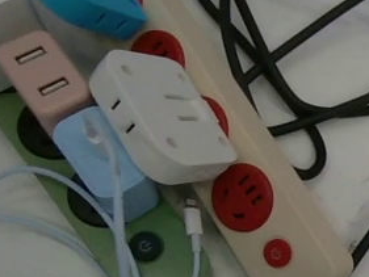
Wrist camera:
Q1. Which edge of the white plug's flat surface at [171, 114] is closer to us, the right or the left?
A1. The left edge

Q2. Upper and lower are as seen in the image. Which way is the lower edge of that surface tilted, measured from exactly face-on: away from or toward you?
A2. Toward me

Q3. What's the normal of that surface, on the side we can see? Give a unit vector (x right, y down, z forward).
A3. x=0.59, y=-0.60, z=-0.55

